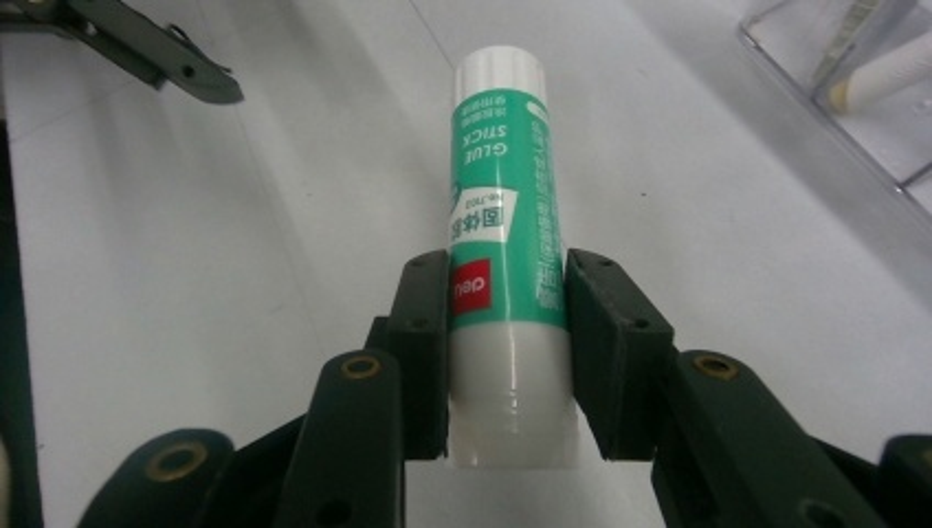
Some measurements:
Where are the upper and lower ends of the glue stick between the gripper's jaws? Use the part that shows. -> (494, 47) and (518, 467)
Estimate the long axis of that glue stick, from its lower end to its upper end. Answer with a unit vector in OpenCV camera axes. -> [-0.03, -0.96, 0.27]
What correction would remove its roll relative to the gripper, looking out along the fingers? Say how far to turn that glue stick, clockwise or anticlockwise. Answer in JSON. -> {"turn": "clockwise", "degrees": 2}
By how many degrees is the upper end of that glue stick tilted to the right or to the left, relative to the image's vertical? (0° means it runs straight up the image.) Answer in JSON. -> {"direction": "left", "degrees": 3}
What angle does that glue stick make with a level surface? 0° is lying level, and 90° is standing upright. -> 4°
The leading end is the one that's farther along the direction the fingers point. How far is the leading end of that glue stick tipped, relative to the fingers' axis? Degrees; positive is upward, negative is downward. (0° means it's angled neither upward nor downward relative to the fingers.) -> 57
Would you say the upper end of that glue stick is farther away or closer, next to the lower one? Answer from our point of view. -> farther away
